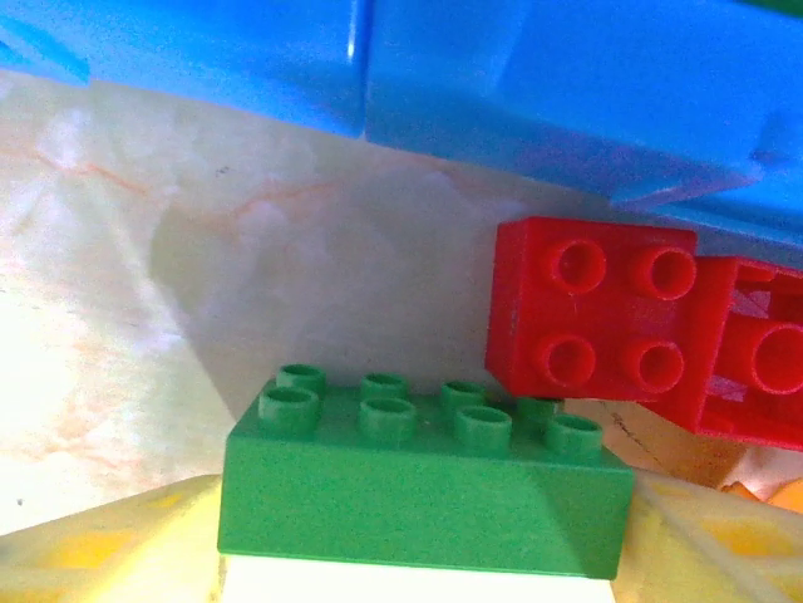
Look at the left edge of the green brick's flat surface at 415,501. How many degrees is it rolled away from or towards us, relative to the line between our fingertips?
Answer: 3° towards us
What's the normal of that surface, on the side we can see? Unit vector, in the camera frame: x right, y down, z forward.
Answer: (0.04, 0.06, -1.00)
